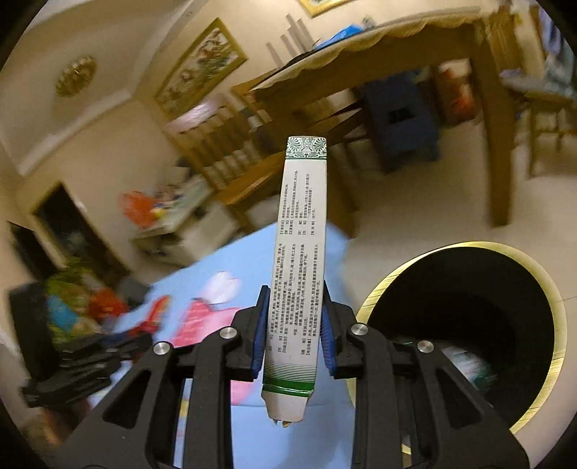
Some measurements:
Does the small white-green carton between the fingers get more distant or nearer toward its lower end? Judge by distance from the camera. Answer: Nearer.
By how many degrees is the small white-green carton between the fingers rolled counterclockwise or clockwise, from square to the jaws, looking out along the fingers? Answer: Clockwise by 5°.
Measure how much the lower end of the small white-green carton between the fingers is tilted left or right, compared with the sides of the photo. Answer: Left by 4°.
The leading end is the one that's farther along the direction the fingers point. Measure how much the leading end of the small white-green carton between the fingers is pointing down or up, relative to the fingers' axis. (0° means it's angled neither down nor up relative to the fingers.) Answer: Up by 53°.
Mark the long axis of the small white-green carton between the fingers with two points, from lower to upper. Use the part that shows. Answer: (x=286, y=422) and (x=306, y=136)
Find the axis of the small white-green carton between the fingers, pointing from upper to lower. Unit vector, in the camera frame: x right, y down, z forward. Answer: x=-0.08, y=0.93, z=-0.36
